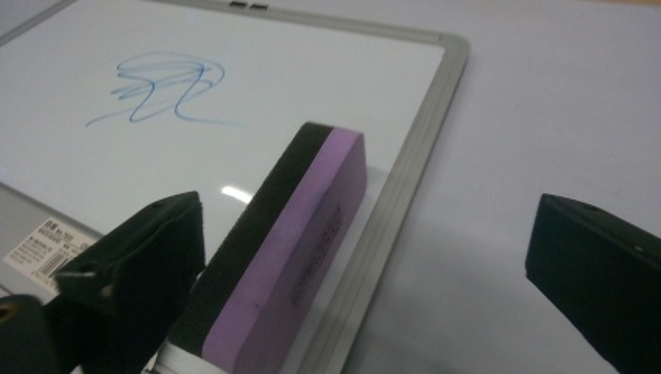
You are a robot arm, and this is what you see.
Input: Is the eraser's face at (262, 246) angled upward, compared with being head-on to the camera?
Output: yes
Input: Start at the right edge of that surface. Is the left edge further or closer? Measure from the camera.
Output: further
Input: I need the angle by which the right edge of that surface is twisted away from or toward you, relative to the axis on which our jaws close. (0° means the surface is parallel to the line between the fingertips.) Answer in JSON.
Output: {"direction": "toward", "degrees": 6}
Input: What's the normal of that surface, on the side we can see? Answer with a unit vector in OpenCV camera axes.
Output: [-0.10, -0.57, -0.82]
